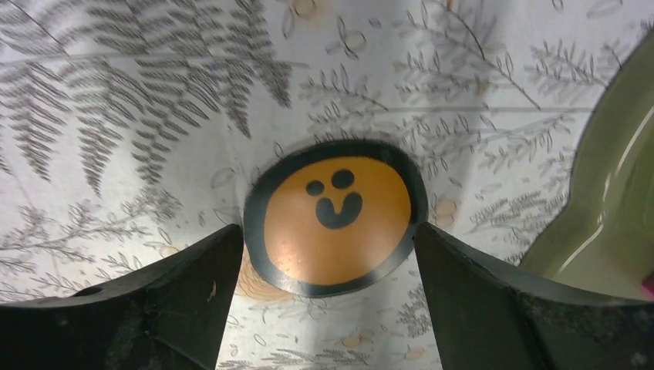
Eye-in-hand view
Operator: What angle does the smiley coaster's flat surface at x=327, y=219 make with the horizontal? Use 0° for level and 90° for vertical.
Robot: 2°
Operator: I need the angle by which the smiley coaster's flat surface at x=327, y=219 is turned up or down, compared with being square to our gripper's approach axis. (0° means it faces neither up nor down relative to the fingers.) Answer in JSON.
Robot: {"direction": "up", "degrees": 20}
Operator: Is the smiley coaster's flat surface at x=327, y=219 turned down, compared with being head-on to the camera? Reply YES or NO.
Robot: YES
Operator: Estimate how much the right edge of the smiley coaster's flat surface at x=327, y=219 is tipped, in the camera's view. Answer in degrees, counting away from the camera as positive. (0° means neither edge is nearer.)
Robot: 5
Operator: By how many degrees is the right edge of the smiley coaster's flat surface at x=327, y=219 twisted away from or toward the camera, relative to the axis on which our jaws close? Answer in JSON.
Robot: {"direction": "away", "degrees": 5}
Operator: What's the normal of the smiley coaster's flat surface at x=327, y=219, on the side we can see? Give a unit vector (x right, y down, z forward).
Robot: x=0.07, y=0.49, z=-0.87
